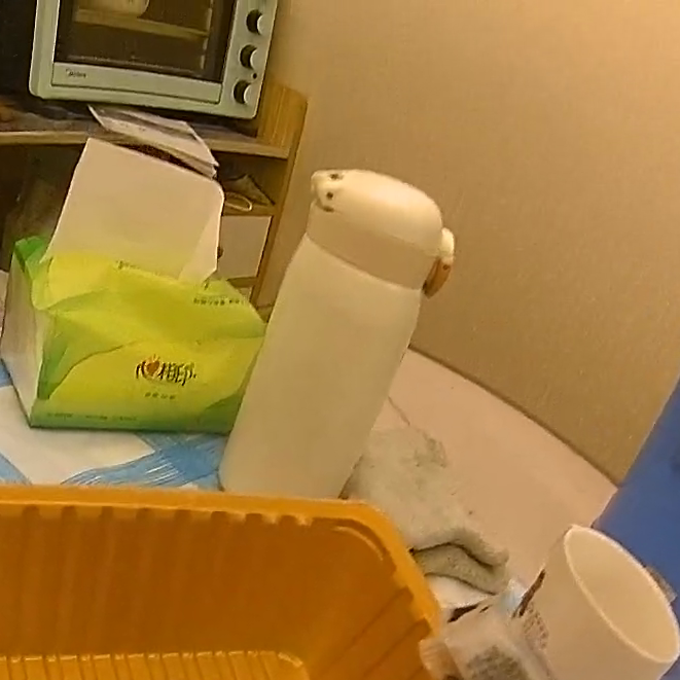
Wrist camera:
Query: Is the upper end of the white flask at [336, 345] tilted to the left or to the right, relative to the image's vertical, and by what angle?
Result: 23 degrees right
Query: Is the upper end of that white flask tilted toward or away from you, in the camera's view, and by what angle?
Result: 20 degrees toward
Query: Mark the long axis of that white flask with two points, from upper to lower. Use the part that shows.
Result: [400, 180] and [261, 509]
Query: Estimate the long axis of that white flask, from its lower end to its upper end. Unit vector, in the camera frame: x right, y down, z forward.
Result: x=0.41, y=-0.86, z=-0.32
